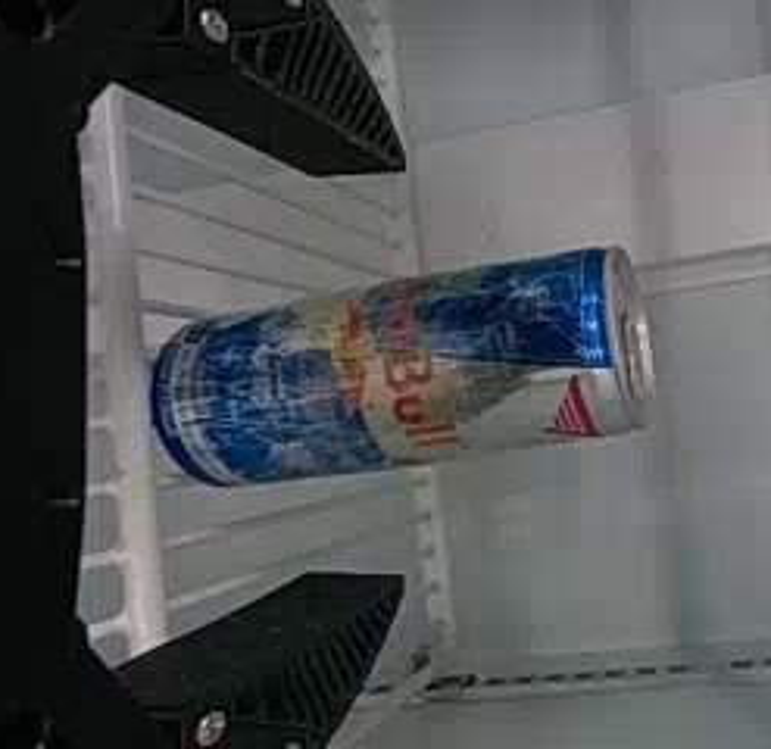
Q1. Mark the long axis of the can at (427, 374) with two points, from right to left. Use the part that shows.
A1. (650, 338) and (153, 419)

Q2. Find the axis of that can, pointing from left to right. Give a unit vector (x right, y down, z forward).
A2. [0.86, -0.15, -0.49]

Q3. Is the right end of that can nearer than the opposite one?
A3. Yes.

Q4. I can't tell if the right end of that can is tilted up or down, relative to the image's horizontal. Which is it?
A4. Up.

